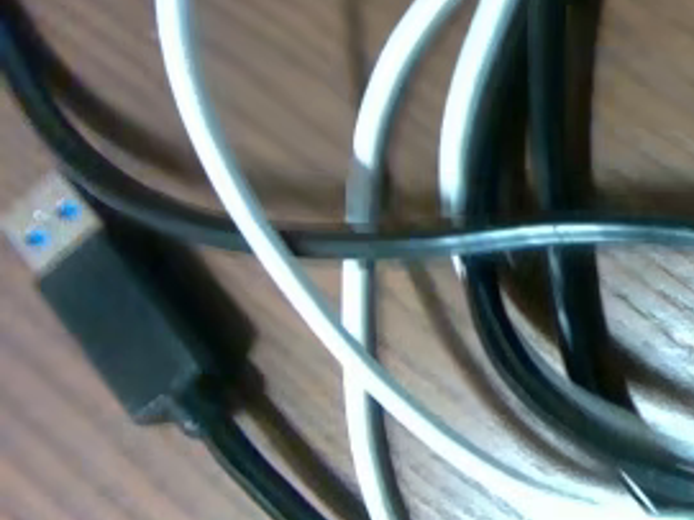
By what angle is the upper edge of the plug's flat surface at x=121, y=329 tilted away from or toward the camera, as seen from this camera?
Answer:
1° away from the camera
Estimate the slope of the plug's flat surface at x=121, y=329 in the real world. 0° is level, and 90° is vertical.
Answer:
6°
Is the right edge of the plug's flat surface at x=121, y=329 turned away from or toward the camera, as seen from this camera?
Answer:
toward the camera
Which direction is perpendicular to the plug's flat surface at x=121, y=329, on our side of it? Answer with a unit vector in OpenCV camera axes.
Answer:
(-0.70, -0.07, -0.71)
